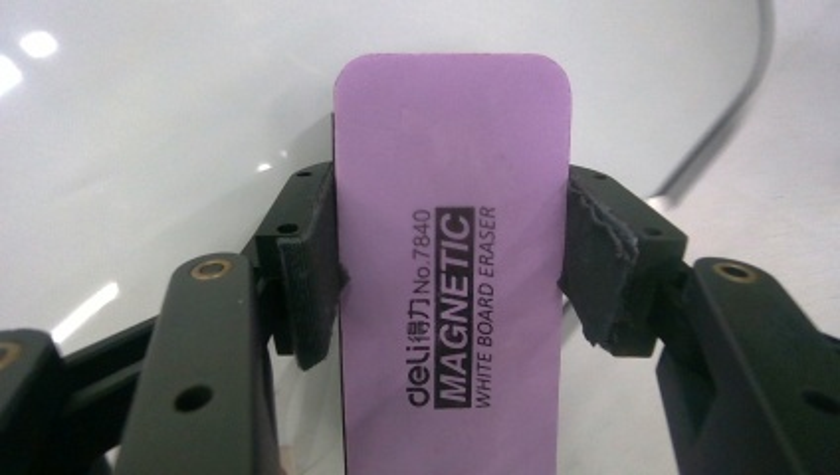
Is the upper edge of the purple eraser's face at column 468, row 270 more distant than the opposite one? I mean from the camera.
no
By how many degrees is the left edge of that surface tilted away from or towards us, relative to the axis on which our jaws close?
2 degrees towards
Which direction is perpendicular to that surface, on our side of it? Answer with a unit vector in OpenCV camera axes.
[0.03, 0.18, -0.98]
